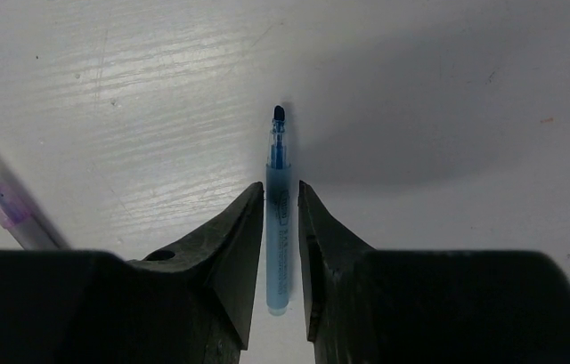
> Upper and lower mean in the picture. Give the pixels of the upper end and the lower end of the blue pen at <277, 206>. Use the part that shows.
<277, 106> and <277, 315>
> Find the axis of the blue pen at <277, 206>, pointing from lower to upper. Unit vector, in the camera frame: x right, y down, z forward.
(0.01, -0.93, -0.37)
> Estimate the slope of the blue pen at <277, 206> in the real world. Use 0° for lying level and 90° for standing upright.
4°
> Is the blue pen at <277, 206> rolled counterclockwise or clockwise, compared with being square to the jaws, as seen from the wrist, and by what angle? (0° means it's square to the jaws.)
clockwise by 1°
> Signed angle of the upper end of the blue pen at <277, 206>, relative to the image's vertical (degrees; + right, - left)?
0
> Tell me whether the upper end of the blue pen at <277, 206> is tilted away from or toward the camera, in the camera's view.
toward
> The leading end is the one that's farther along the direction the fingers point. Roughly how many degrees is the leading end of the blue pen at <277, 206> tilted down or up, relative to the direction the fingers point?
up by 56°
